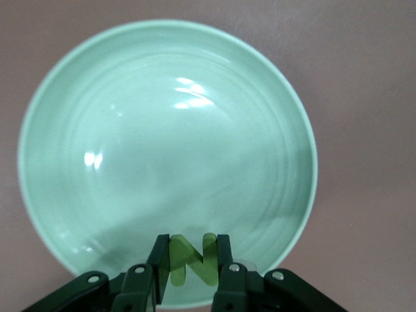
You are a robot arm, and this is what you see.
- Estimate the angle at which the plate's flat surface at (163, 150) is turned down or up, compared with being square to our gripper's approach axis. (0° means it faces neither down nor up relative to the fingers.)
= 5 degrees down
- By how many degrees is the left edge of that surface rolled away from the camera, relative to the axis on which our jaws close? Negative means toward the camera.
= 1
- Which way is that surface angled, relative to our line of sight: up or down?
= Down
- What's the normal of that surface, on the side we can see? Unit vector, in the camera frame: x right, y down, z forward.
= x=-0.01, y=0.20, z=-0.98
